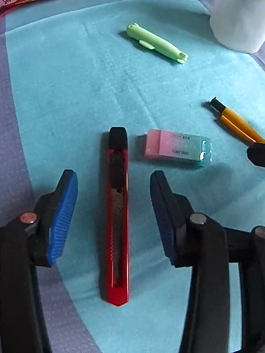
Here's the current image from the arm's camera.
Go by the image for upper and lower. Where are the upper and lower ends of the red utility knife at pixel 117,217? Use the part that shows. 117,126 and 117,306
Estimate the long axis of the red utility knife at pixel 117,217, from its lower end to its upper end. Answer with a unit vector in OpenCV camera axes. x=-0.02, y=-0.98, z=0.21
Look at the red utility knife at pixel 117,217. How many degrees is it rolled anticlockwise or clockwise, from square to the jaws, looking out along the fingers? 0 degrees.
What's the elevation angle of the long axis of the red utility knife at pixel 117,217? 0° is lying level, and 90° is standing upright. 2 degrees.
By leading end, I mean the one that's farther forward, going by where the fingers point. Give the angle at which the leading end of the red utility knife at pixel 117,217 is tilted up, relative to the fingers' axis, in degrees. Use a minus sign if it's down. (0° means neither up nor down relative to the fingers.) 48
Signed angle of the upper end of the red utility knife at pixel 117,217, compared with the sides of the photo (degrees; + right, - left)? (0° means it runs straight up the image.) 0
